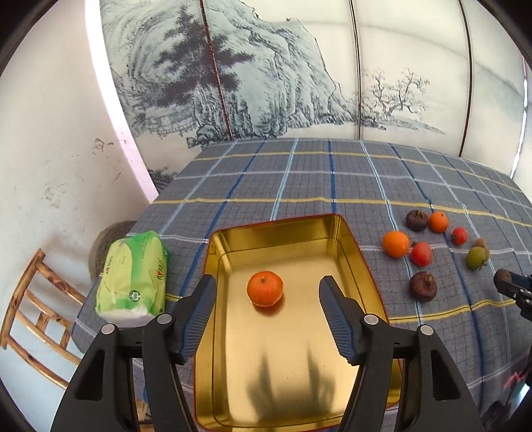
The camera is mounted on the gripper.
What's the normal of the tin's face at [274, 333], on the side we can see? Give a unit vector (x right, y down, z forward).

x=-0.13, y=-0.75, z=-0.65

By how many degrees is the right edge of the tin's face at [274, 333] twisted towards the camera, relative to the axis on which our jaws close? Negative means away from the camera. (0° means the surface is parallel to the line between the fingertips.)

8

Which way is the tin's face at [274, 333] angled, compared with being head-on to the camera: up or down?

up

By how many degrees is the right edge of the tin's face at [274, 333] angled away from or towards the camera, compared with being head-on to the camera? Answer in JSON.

{"direction": "towards", "degrees": 6}

